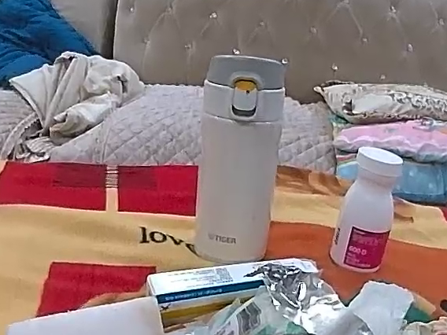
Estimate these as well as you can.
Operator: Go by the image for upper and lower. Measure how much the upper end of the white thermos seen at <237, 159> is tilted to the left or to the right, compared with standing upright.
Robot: To the left by 1°.
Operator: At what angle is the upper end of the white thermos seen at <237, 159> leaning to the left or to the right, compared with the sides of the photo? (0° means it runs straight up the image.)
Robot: To the right by 6°.
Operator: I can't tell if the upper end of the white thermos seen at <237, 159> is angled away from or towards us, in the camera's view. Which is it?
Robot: Towards us.
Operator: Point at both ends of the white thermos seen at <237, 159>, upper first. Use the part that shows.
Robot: <248, 55> and <226, 264>
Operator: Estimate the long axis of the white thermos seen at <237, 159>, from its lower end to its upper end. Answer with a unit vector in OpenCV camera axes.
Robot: (0.09, -0.93, -0.37)
